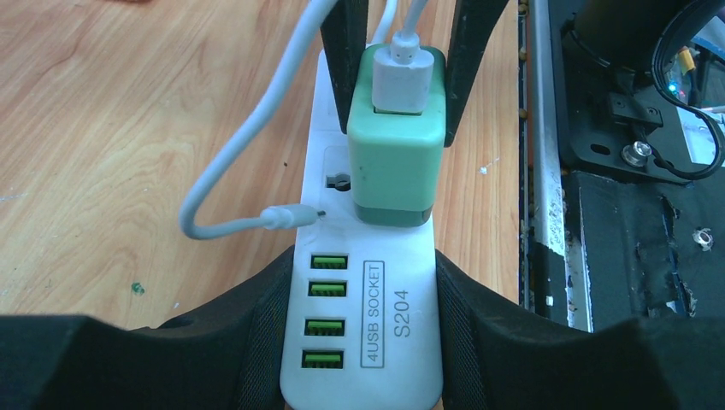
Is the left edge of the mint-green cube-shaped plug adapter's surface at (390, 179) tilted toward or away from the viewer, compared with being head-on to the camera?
Away.
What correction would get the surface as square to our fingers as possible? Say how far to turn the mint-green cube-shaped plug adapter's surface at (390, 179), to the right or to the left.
Turn it 6 degrees right.
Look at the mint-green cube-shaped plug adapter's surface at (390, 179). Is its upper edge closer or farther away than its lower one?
Closer.
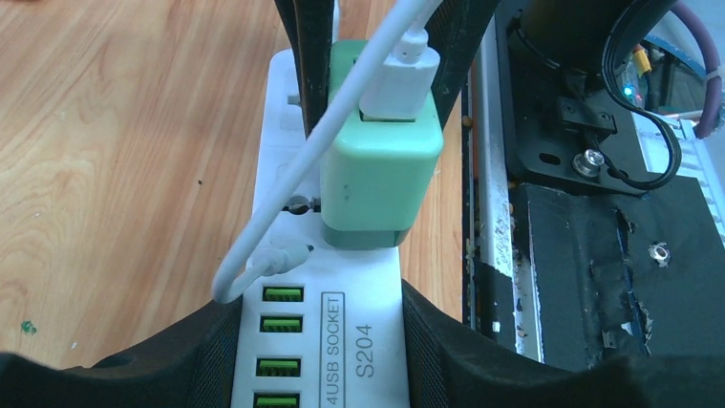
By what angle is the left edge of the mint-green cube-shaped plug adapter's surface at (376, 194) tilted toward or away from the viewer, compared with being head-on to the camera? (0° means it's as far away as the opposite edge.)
5 degrees toward.
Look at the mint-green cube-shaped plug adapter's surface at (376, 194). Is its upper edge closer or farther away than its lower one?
Closer.
